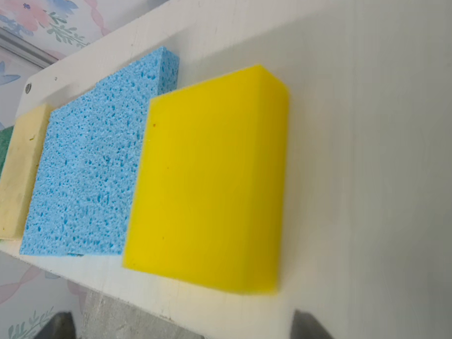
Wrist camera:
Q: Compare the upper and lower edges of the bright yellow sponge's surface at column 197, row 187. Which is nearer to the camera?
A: the lower edge
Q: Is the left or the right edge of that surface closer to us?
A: the right edge
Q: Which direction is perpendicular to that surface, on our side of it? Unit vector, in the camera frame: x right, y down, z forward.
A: (-0.54, -0.24, -0.80)
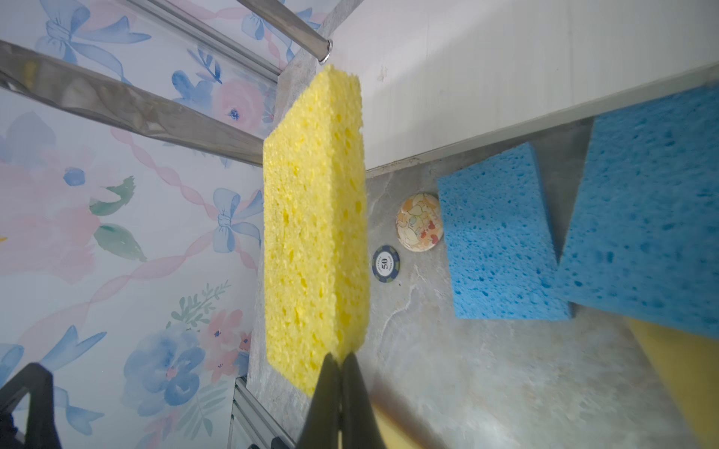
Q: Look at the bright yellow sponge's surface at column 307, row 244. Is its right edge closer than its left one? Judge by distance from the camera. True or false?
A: true
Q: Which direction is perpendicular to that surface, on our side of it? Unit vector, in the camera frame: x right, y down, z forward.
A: (-0.78, -0.03, -0.63)
